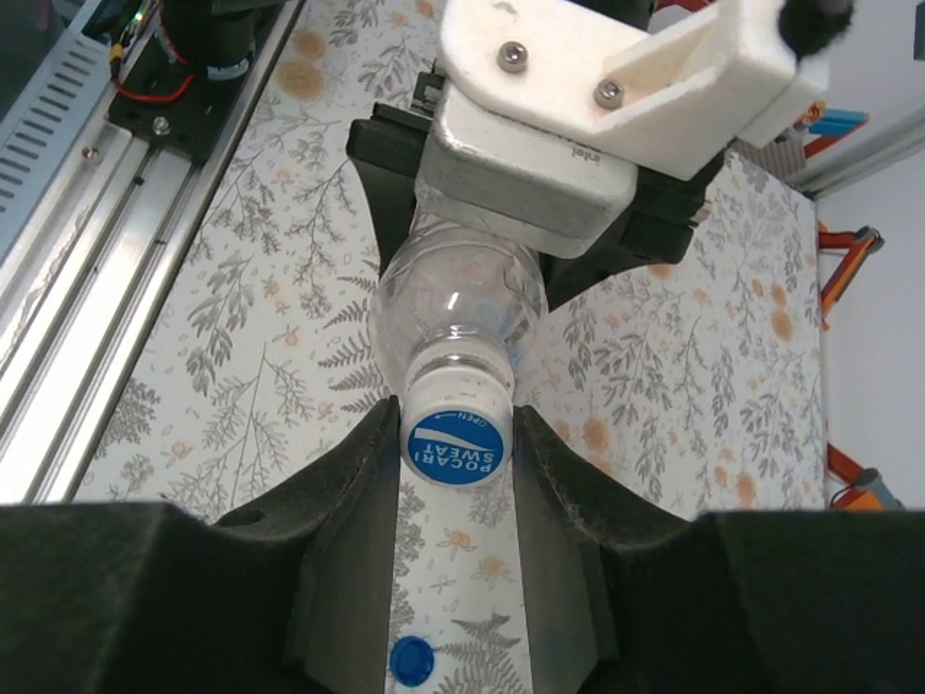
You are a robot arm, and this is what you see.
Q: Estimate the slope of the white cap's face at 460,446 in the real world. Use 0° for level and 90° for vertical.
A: 52 degrees
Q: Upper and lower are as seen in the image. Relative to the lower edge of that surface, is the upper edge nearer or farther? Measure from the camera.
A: nearer
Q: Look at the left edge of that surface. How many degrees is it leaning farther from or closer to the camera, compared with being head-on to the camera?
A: farther by 1 degree
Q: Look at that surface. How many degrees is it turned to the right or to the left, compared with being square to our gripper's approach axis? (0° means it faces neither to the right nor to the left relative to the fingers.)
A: 0 degrees
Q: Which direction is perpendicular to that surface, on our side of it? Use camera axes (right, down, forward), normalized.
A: (-0.01, 0.49, -0.87)
